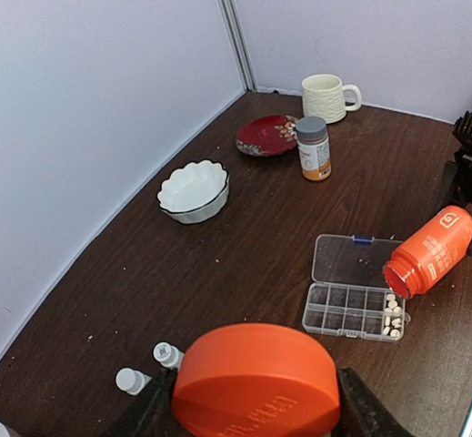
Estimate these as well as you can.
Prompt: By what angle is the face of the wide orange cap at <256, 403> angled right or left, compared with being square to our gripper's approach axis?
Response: 3 degrees left

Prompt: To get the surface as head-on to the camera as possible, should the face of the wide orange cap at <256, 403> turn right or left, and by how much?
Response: turn it 5 degrees right

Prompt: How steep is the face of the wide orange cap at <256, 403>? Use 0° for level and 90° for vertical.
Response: 60 degrees

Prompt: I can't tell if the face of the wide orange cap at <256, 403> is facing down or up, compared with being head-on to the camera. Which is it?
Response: down

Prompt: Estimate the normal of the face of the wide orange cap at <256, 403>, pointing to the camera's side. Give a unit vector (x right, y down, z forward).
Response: (-0.11, 0.31, -0.95)

